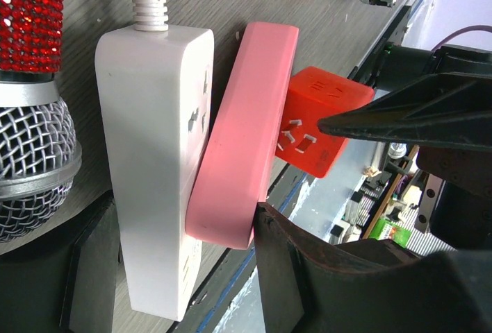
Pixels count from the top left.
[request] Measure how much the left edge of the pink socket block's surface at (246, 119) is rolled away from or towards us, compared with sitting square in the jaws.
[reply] 5 deg away
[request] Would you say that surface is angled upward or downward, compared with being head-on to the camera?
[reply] up
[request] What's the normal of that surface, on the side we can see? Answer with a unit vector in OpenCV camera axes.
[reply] (0.07, -0.43, -0.90)
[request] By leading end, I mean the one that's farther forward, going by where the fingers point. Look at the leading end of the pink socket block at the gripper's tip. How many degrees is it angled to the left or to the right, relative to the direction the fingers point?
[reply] 19 deg right
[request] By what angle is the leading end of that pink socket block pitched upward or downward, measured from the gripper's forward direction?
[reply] 16 deg up
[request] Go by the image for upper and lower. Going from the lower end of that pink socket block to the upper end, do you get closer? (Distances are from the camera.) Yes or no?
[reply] no
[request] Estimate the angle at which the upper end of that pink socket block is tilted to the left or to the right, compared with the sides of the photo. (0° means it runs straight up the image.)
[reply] 16 deg right
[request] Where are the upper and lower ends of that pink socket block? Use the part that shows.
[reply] (278, 23) and (213, 243)
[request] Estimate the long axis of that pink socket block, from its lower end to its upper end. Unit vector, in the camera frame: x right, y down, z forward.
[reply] (0.24, -0.87, 0.43)
